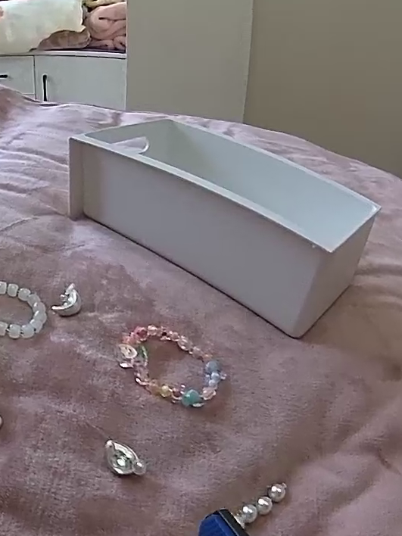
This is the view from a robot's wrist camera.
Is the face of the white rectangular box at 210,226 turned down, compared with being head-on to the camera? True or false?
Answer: True
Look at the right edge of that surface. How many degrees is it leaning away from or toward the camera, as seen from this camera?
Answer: 37 degrees toward the camera
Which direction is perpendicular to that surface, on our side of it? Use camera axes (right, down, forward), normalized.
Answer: (-0.59, 0.42, -0.69)
